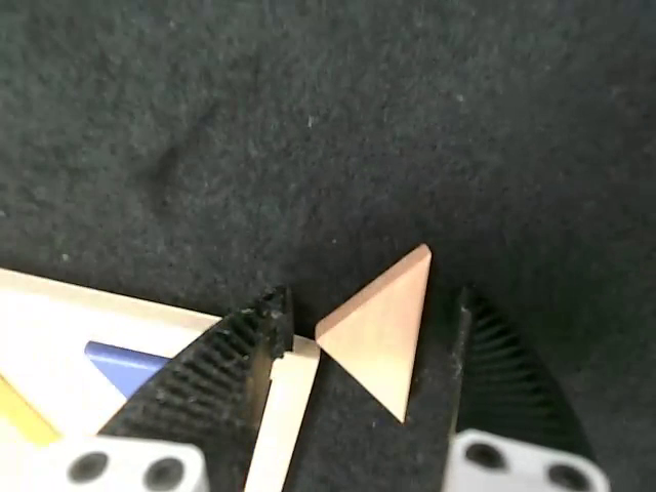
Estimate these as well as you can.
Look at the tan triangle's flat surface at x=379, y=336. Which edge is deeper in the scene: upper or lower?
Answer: lower
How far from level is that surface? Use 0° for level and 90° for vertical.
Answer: 1 degree
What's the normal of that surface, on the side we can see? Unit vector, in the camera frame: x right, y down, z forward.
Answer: [-0.02, 0.38, -0.92]
